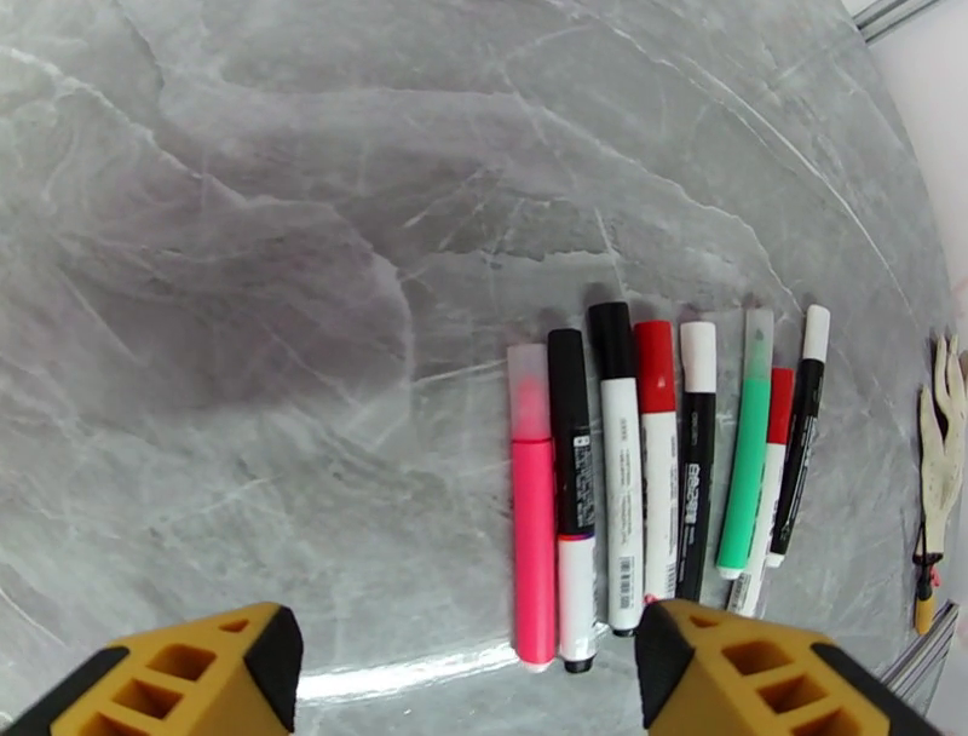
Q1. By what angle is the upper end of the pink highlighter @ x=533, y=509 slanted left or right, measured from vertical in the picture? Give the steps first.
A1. Ends: upper x=528, y=344; lower x=534, y=671
Result: 1 degree left

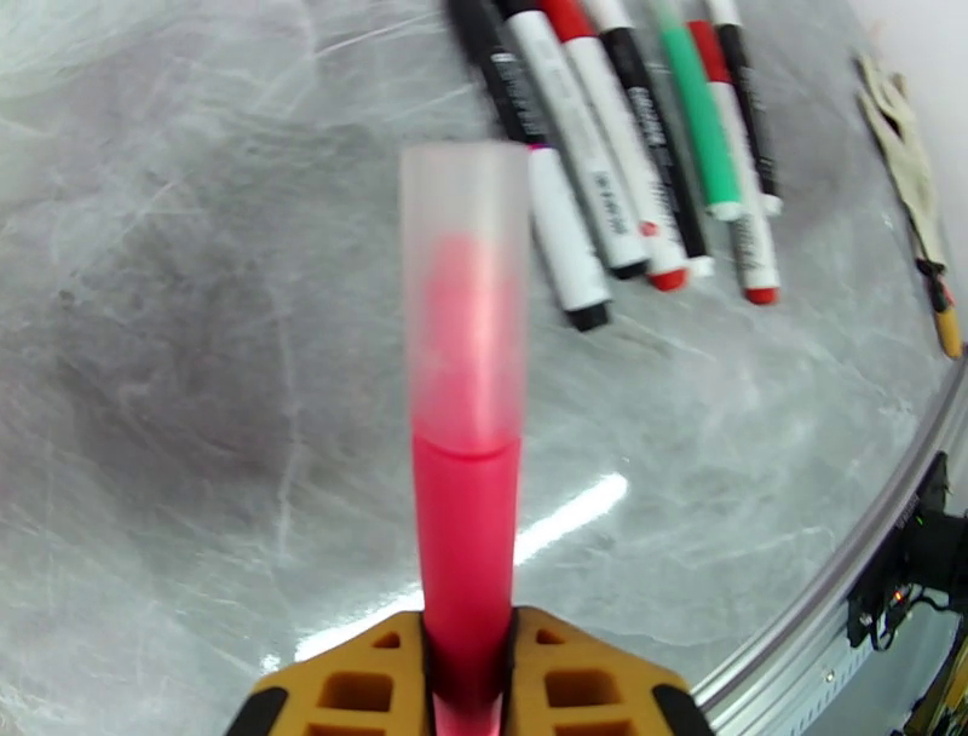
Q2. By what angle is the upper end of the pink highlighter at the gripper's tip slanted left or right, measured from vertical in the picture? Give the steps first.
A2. Ends: upper x=465, y=142; lower x=468, y=735
Result: 0 degrees

